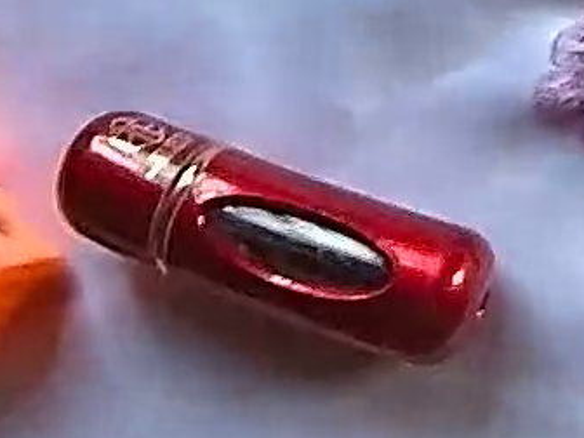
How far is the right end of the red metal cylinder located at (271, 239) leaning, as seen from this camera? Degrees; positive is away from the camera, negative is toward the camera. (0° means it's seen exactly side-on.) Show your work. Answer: Ends: right (483, 307); left (66, 152)
Axis, left to right (right, down, forward): (0.90, 0.35, -0.27)
Result: -17
